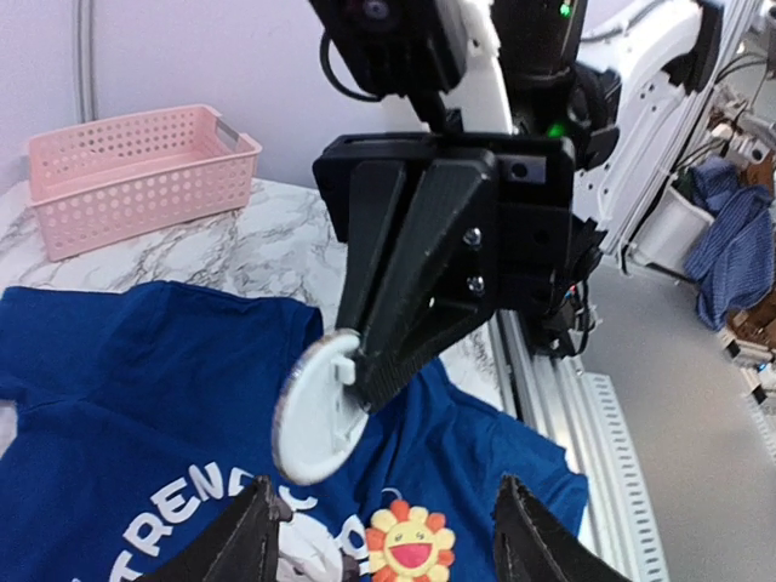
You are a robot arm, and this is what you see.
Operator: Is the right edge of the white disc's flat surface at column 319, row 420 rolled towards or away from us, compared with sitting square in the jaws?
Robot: away from us
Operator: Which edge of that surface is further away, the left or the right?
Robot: the right edge
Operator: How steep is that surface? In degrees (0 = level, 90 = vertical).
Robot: 64°
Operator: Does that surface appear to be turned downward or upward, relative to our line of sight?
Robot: downward
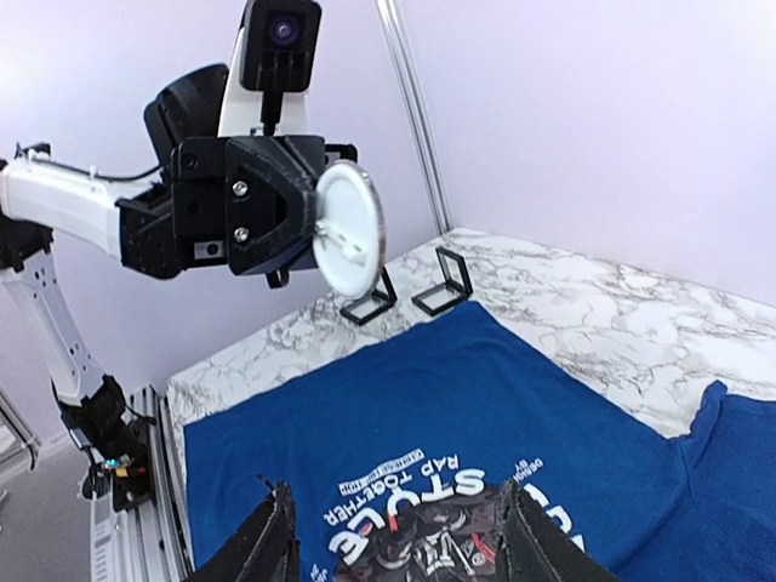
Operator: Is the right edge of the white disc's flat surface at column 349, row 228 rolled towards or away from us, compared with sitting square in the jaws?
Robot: towards us
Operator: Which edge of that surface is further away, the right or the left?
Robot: the left edge
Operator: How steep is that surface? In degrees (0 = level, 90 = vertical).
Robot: 71°
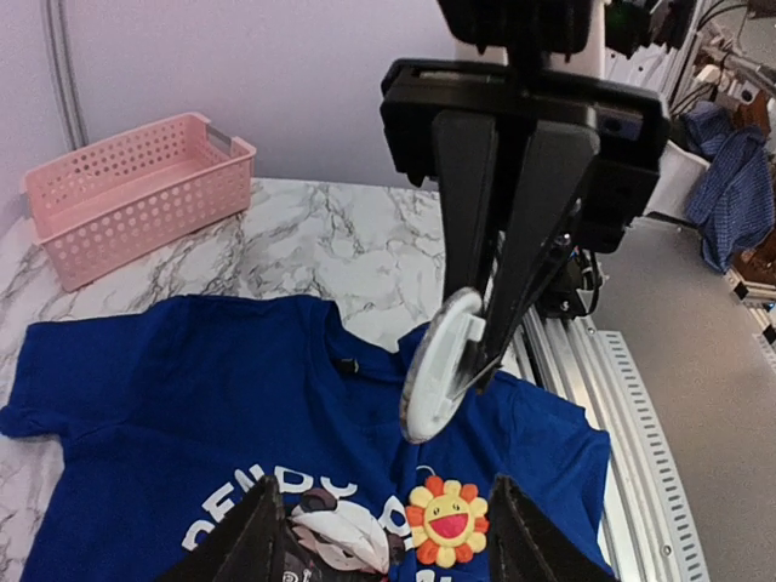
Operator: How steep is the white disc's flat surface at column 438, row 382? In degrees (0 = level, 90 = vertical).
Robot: 57°
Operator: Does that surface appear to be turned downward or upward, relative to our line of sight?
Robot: downward
